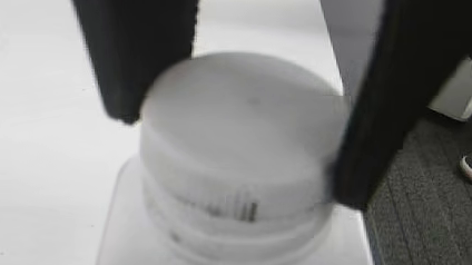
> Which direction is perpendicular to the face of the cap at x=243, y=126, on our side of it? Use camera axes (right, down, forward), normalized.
(0.13, -0.68, -0.72)
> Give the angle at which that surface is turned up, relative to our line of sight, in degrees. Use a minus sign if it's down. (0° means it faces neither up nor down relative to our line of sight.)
44
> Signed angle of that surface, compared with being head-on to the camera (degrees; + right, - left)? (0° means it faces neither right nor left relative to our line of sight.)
11
